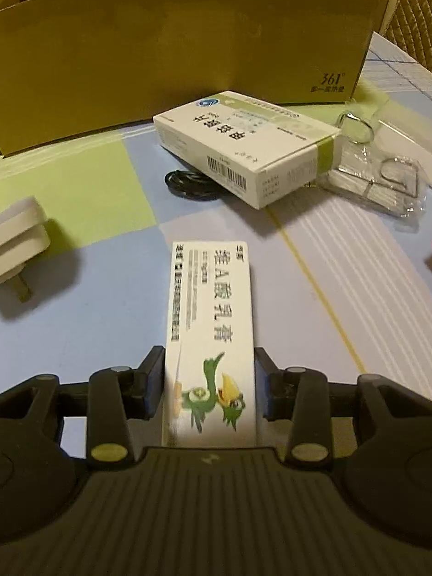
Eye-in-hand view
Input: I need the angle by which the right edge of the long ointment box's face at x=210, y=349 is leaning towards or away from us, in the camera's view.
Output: 1 deg towards us
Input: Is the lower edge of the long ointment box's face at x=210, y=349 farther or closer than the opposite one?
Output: Closer
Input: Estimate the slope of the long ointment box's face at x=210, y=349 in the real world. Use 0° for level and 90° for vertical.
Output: 6 deg
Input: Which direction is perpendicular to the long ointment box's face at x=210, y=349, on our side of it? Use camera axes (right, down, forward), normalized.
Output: (-0.01, -0.54, -0.84)
